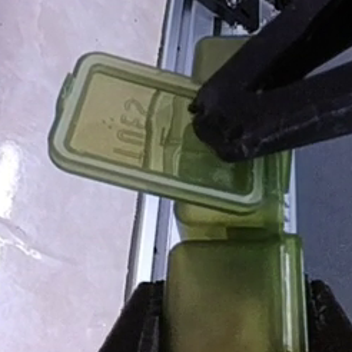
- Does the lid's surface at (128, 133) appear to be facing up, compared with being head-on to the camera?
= Yep.
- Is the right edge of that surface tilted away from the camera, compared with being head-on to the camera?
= Yep.
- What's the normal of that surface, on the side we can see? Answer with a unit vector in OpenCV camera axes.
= x=0.28, y=-0.37, z=-0.89
